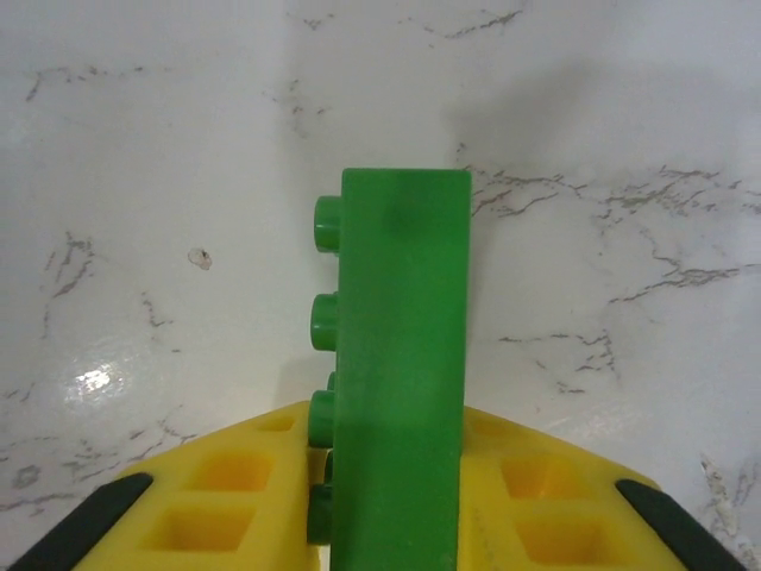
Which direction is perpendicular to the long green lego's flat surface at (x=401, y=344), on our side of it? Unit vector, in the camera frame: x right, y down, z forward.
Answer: (-0.06, 0.02, -1.00)
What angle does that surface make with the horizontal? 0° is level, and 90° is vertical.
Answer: 10 degrees.
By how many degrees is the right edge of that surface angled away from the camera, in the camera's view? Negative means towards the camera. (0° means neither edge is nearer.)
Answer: -1
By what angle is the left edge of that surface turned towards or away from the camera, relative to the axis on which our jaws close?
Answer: Away from the camera by 3 degrees.
